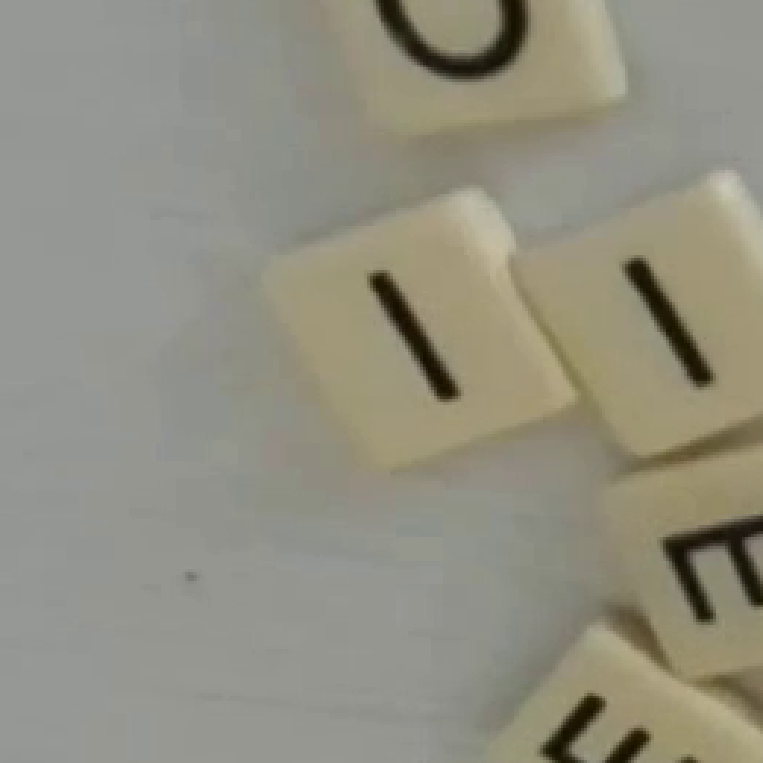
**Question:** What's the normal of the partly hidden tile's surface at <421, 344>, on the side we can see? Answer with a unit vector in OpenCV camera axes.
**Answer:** x=-0.44, y=0.37, z=-0.82

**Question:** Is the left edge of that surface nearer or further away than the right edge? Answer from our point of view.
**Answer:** Further away.

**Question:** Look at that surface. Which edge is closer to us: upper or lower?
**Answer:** The upper edge.

